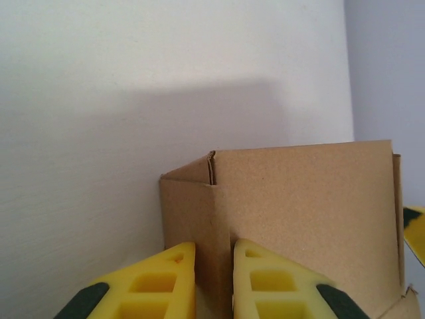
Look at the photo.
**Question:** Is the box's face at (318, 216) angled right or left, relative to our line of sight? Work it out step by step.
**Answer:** Normal (right, down, forward): [0.61, -0.05, -0.79]
Result: Right.

